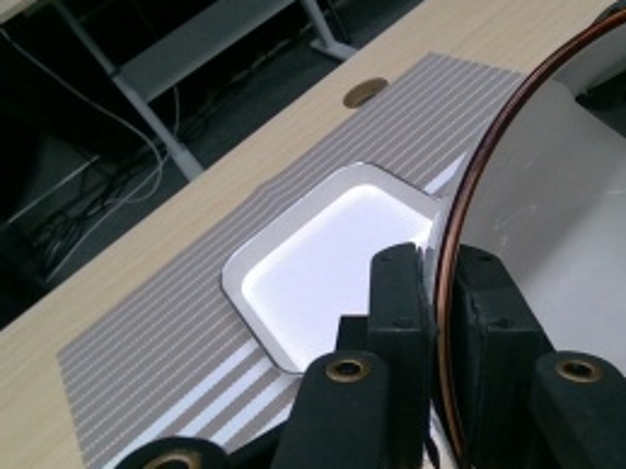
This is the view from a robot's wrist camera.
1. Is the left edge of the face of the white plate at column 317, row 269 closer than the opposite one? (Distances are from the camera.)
no
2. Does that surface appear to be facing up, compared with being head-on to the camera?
yes
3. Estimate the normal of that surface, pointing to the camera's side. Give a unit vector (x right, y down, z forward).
x=-0.45, y=-0.65, z=-0.61
